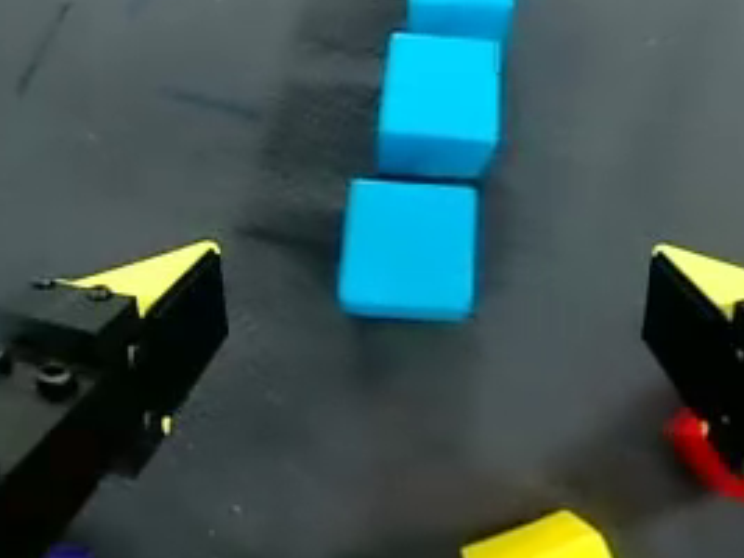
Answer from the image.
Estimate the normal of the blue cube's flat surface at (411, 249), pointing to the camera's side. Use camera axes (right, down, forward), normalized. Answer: x=-0.03, y=-0.16, z=-0.99
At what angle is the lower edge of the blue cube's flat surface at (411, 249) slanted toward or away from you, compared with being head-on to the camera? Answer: Toward by 12°.
